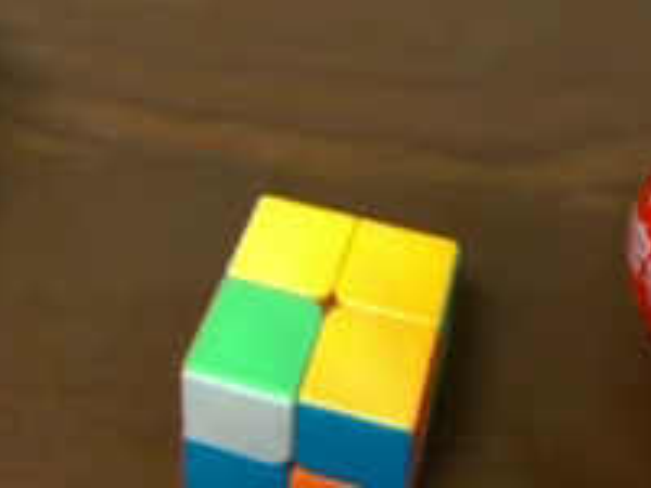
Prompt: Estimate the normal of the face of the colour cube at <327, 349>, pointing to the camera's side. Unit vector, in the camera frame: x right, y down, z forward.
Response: x=0.02, y=-0.65, z=-0.76

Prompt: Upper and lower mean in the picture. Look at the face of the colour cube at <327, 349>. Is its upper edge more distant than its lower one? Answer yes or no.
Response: yes

